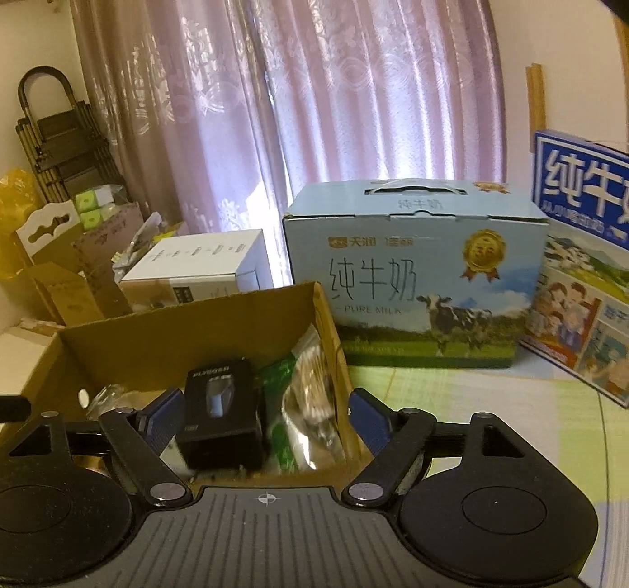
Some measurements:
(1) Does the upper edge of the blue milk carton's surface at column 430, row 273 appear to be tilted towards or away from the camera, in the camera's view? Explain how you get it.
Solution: Normal (right, down, forward): [-0.18, 0.58, -0.79]
Result: towards
